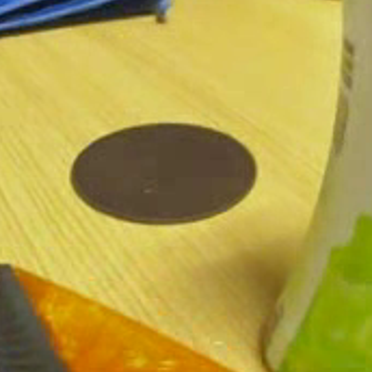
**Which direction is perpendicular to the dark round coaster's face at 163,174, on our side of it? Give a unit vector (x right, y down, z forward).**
(-0.02, -0.80, -0.61)

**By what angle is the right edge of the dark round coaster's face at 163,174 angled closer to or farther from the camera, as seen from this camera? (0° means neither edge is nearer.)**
closer by 4 degrees

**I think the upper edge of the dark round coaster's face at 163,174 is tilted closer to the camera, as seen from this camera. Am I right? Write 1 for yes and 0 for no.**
0

